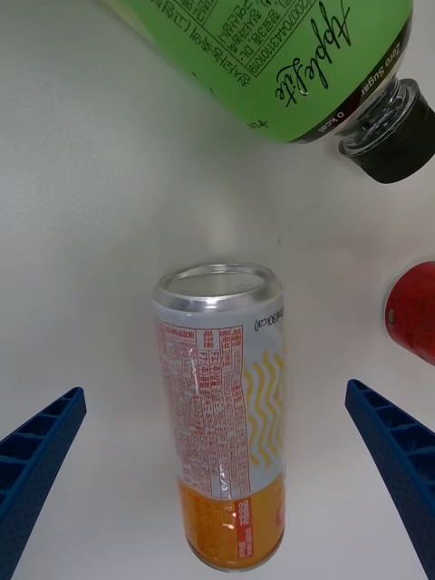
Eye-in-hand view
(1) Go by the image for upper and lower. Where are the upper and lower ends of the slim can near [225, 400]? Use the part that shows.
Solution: [216, 264] and [235, 570]
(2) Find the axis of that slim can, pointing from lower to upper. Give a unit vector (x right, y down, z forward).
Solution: x=-0.06, y=-0.95, z=-0.30
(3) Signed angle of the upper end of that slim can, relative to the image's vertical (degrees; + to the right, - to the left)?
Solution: -4
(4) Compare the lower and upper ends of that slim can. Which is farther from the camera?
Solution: Lower
